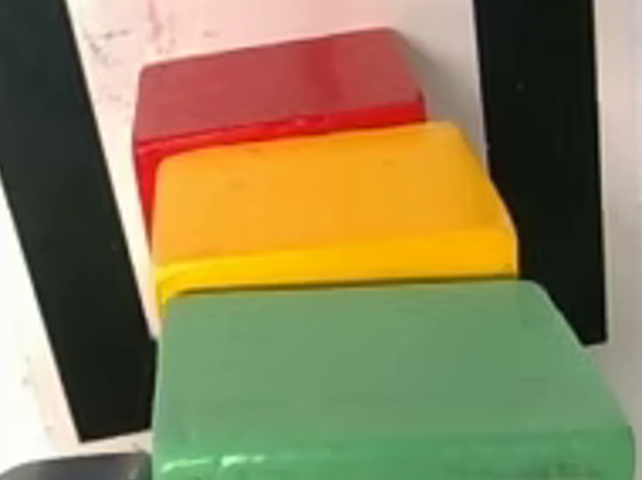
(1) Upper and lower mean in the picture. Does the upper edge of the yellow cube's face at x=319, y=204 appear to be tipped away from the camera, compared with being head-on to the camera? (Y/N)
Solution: Y
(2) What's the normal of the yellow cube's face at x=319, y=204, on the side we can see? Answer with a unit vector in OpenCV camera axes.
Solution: x=-0.07, y=-0.93, z=-0.36
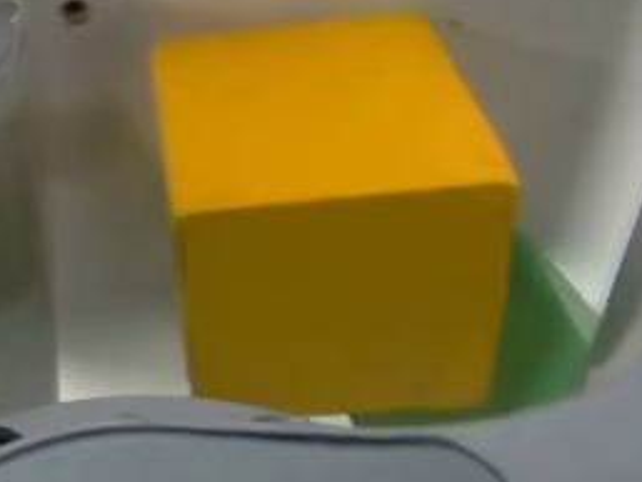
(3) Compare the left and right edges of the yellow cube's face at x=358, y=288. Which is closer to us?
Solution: the left edge
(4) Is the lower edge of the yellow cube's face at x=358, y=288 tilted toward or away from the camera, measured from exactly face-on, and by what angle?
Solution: away from the camera by 37 degrees
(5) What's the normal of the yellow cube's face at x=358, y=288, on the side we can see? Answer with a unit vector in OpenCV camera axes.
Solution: x=0.18, y=0.56, z=-0.81
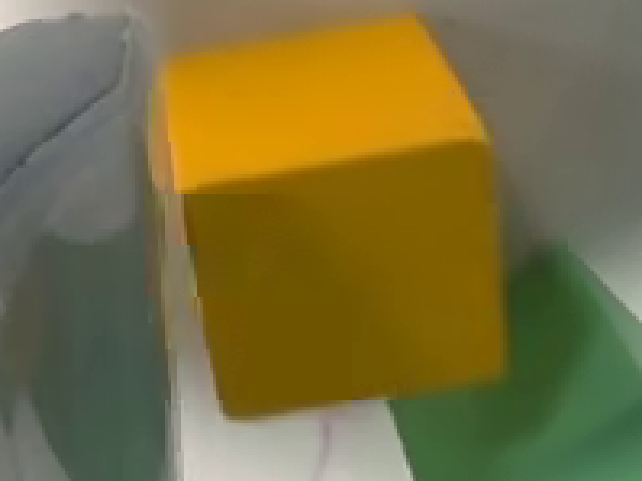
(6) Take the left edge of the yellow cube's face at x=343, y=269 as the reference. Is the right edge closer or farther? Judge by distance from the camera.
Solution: farther
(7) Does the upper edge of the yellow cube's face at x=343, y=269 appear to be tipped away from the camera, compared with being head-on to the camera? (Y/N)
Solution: N
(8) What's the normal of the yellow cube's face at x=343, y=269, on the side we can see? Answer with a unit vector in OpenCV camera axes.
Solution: x=0.18, y=0.51, z=-0.84
